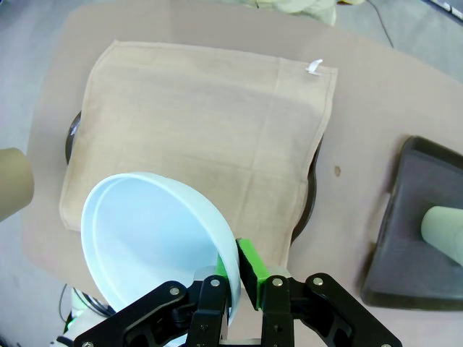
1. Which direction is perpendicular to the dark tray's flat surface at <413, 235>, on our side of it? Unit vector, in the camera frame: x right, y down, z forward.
[-0.11, 0.04, -0.99]
